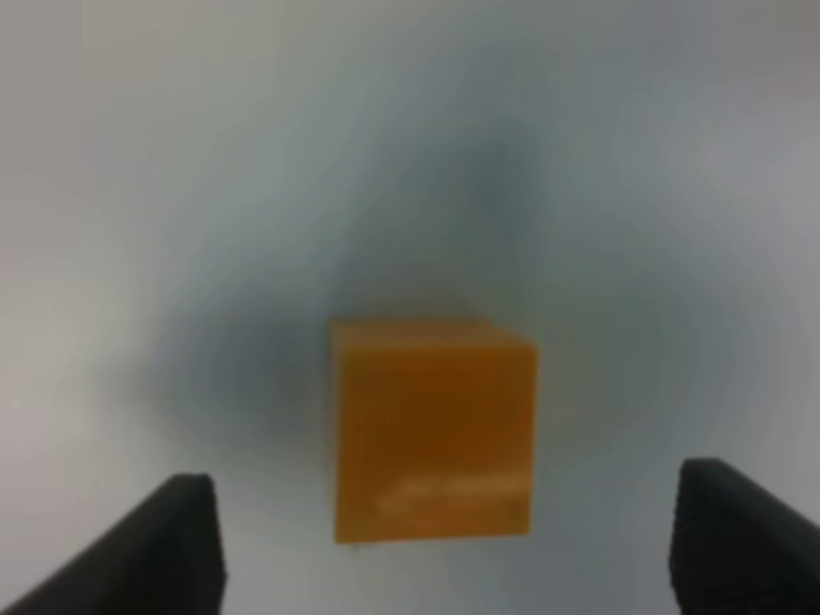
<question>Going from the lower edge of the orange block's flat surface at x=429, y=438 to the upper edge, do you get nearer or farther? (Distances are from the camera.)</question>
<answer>nearer</answer>
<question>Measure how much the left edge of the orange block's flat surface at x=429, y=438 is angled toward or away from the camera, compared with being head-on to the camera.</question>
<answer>14° toward</answer>
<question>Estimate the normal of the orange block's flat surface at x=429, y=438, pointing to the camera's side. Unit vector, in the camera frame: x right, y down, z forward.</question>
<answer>[0.20, 0.15, -0.97]</answer>
